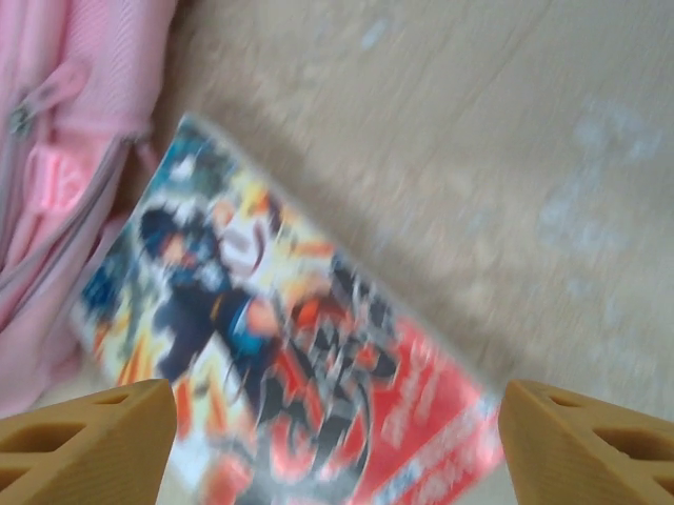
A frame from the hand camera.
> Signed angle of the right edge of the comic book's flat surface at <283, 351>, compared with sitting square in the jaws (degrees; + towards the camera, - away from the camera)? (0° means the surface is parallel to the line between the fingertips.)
22
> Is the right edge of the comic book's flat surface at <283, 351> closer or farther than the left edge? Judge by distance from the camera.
closer
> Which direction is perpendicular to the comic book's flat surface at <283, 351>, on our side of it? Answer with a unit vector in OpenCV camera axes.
[-0.38, 0.00, -0.93]
